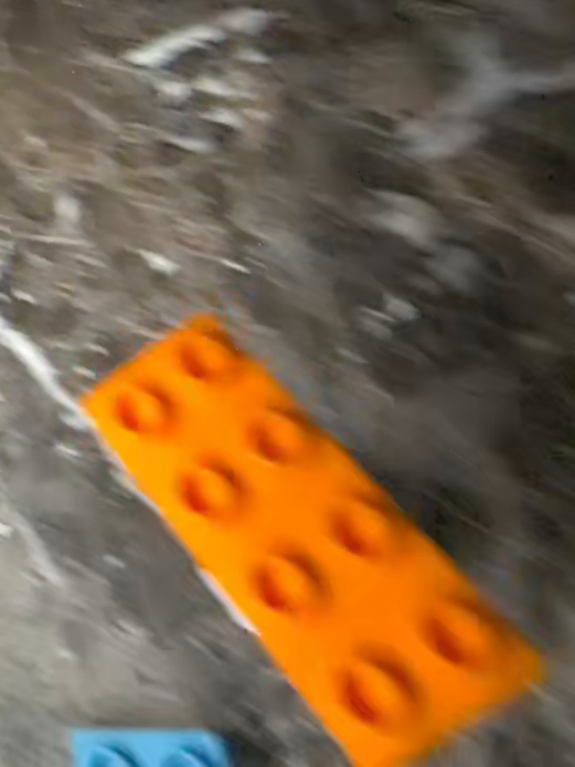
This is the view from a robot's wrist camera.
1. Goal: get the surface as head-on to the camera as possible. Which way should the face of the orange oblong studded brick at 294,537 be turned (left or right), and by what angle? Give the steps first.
Normal (right, down, forward): (0.01, -0.20, -0.98)
Result: 0°
